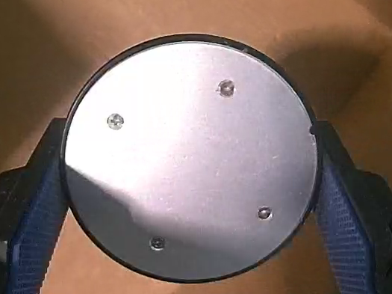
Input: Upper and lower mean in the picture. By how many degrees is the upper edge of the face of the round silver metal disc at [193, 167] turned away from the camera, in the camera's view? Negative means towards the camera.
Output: -13
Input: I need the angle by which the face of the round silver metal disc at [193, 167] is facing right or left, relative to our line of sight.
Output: right by 2 degrees
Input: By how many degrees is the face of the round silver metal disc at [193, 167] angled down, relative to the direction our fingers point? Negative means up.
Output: -21
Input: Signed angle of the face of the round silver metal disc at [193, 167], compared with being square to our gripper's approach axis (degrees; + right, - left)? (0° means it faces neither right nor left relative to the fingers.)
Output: 1
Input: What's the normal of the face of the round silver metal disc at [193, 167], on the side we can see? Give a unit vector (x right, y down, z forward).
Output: (0.03, 0.19, -0.98)
